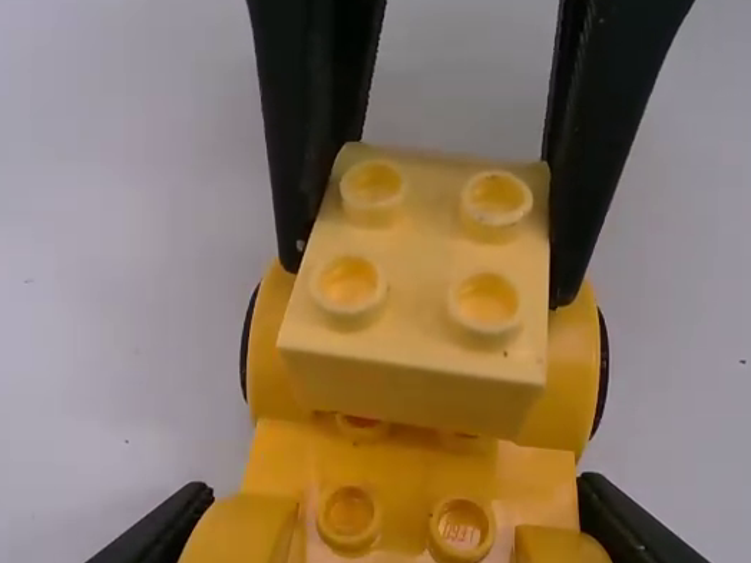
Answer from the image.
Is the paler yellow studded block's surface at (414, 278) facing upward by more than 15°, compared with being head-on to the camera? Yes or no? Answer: yes
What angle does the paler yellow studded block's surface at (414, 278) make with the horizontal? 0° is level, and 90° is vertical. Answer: 5°
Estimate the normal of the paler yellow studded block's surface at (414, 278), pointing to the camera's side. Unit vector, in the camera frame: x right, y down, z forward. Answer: [-0.03, -0.53, -0.85]
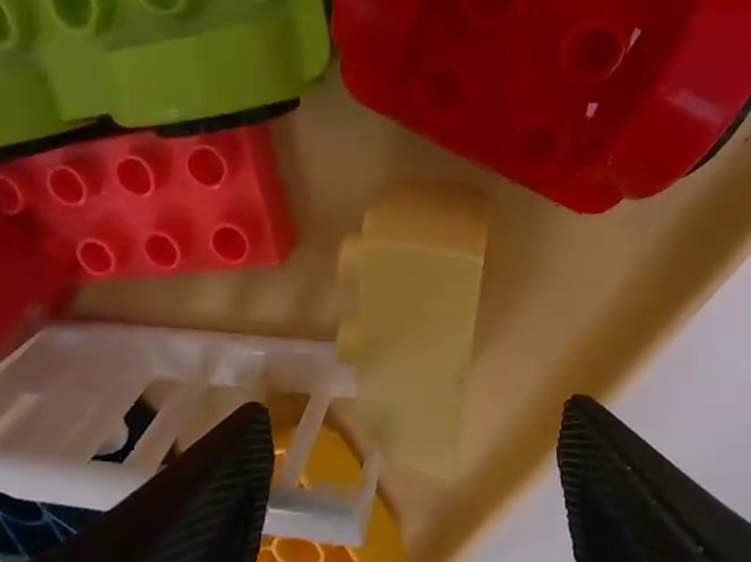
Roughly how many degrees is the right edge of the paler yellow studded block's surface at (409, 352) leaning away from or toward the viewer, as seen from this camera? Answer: toward the viewer by 16°
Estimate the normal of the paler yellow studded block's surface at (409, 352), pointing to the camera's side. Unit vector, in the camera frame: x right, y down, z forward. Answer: [-0.28, 0.46, -0.84]
